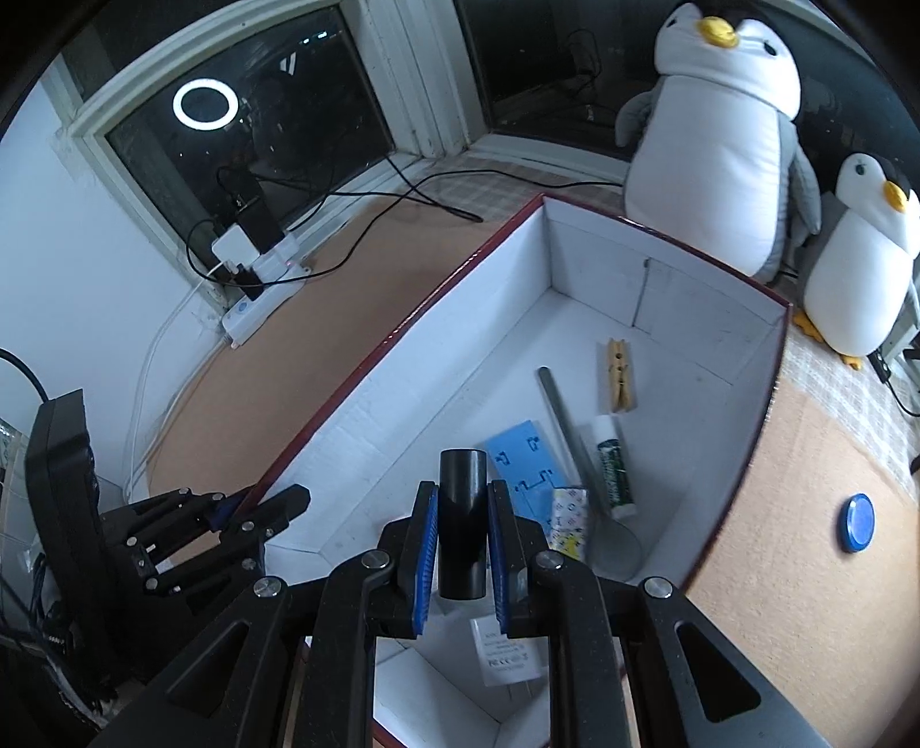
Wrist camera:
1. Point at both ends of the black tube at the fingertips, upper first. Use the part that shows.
[466, 448] and [461, 601]
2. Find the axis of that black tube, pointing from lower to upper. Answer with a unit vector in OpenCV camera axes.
[0.03, -0.95, 0.30]
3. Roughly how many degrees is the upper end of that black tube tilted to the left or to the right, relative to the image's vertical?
2° to the right
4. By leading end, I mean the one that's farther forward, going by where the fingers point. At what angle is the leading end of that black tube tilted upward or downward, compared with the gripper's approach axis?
62° upward
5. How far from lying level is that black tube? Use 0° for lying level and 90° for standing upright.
13°
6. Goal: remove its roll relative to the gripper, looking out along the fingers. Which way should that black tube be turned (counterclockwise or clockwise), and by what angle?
turn it 2° counterclockwise
